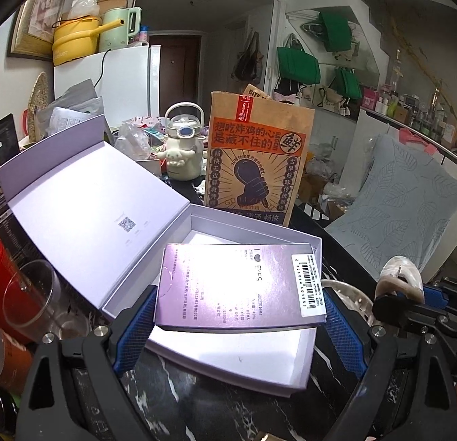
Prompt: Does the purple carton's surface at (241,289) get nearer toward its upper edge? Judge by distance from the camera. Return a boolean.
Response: False

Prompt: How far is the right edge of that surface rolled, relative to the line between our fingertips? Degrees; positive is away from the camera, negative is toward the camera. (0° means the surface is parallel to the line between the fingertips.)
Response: 0

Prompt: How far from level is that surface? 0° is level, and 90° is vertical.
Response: 12°.

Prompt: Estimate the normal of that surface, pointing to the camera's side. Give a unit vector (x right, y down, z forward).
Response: x=-0.01, y=-0.61, z=-0.79

